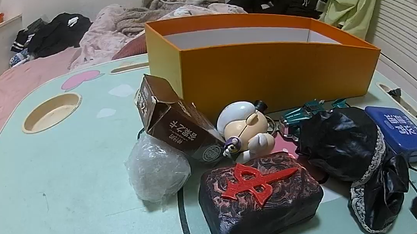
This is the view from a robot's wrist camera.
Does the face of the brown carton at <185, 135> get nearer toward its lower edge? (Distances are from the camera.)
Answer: No.
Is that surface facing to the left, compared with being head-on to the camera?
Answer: No.
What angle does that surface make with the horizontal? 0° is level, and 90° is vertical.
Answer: 83°.
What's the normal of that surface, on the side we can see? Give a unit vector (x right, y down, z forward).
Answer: [0.43, 0.39, -0.82]
